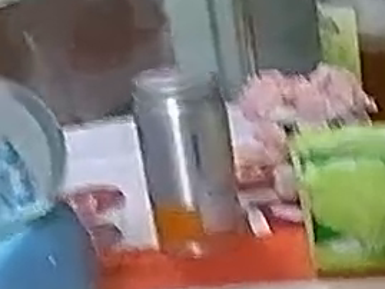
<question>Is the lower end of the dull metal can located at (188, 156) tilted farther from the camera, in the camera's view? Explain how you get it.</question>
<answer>Ends: lower (201, 248); upper (175, 65)
Axis, upper to lower (right, down, forward): [0.12, 0.97, 0.21]
Result: Yes</answer>
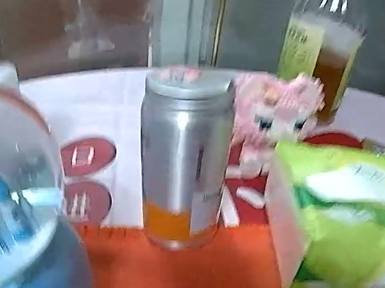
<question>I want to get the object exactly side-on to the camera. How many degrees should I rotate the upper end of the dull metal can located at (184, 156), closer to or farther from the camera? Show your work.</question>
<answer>Ends: upper (189, 66); lower (181, 247)
Axis, lower to upper (right, down, forward): [0.04, -0.91, -0.41]
Result: Turn it farther from the camera by 28 degrees</answer>
